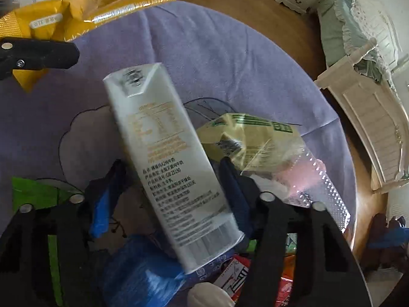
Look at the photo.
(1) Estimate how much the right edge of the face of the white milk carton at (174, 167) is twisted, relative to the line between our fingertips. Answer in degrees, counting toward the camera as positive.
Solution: -10
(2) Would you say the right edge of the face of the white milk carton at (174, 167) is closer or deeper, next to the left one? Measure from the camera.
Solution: deeper
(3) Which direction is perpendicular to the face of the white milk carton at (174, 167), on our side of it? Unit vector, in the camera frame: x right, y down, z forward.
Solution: (0.34, -0.13, -0.93)
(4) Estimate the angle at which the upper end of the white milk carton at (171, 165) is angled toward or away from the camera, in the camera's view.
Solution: toward by 2°
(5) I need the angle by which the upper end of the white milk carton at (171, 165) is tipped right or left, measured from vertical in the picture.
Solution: left by 25°
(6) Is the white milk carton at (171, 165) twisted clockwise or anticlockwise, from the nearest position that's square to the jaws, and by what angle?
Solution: anticlockwise by 27°
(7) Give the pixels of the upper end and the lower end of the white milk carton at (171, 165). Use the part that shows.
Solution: (128, 65) and (218, 262)
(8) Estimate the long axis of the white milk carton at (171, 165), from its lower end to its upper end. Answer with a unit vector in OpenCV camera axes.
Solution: (-0.43, -0.90, -0.03)
